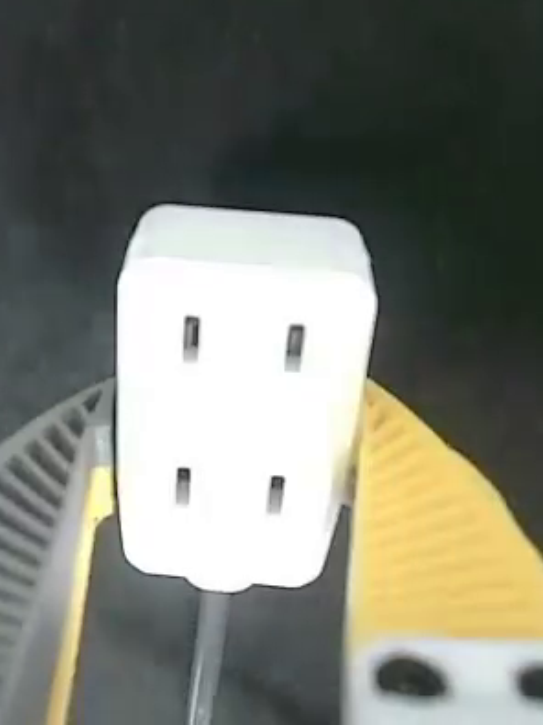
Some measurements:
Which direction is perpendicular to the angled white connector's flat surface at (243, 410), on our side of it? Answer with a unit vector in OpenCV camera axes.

(0.01, 0.56, -0.83)

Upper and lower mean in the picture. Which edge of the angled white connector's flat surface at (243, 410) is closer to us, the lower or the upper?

Upper

